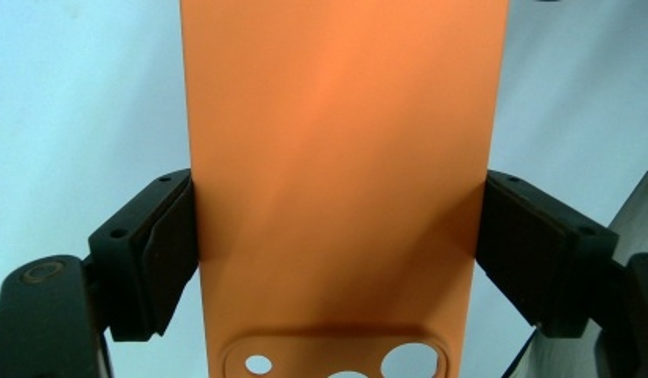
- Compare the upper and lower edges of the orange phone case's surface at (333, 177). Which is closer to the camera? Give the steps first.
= Normal (right, down, forward): x=0.04, y=0.24, z=-0.97
Result: the upper edge
